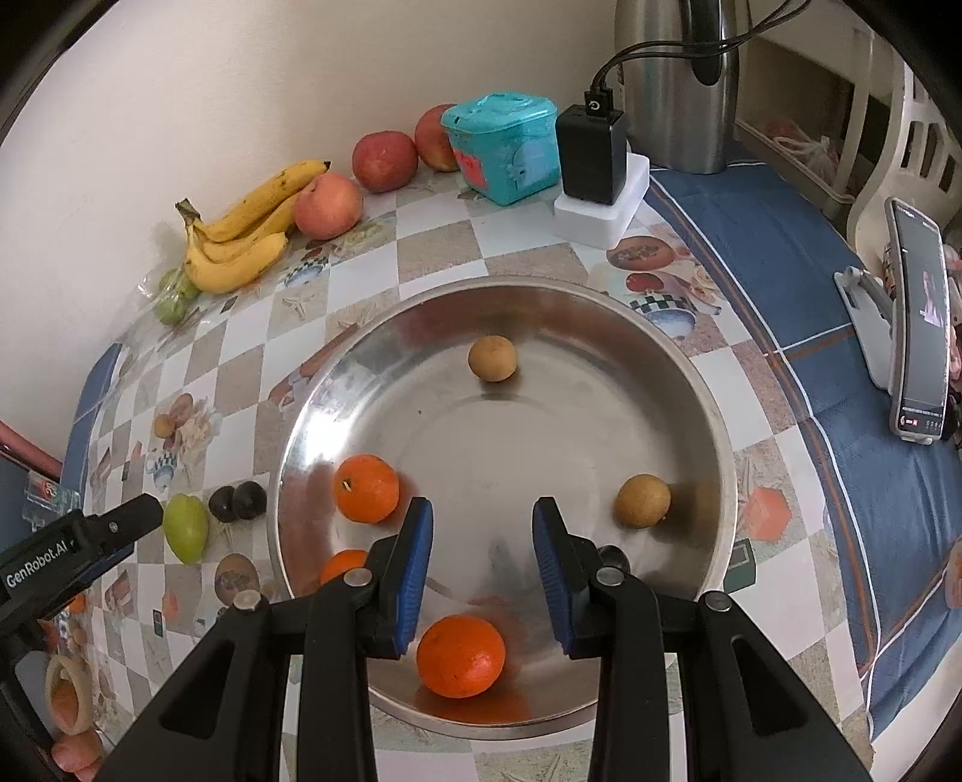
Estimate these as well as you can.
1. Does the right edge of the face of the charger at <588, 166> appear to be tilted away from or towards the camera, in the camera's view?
towards the camera
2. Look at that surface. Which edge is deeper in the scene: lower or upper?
the lower edge
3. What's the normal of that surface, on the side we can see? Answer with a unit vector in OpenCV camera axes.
x=-0.43, y=0.85, z=-0.30
